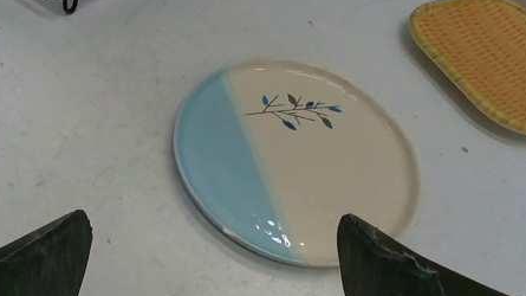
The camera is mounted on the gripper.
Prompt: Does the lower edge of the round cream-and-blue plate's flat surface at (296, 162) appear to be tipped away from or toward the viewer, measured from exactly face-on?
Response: toward the viewer

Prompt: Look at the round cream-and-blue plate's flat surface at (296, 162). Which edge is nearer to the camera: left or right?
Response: the left edge

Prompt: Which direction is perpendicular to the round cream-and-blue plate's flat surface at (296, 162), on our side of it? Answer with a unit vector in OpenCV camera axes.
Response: x=0.25, y=-0.60, z=-0.76

